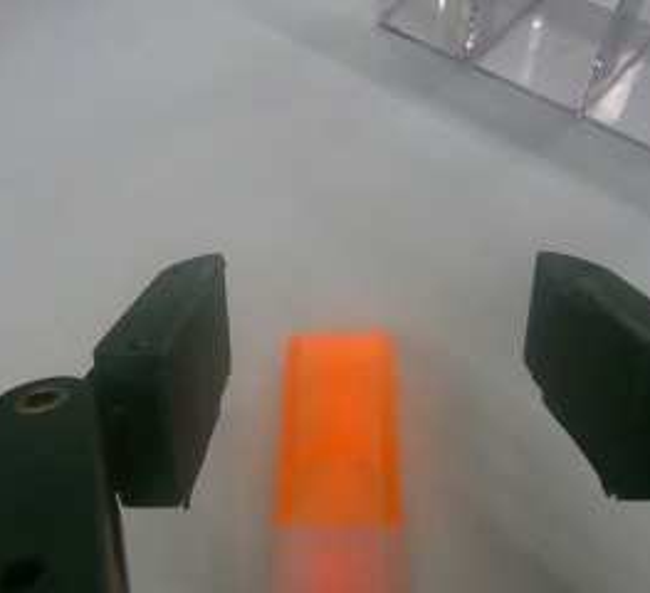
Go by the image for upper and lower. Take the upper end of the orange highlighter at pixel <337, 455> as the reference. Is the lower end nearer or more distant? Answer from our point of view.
Nearer

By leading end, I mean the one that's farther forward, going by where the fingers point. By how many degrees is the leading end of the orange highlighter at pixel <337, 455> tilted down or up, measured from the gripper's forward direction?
Up by 44 degrees

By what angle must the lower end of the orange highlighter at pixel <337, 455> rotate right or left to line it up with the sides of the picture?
Turn it right by 1 degree

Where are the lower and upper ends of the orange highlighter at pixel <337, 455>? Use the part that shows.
<335, 592> and <339, 334>

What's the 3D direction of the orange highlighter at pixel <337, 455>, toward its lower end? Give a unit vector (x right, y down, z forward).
[-0.02, 0.88, -0.48]

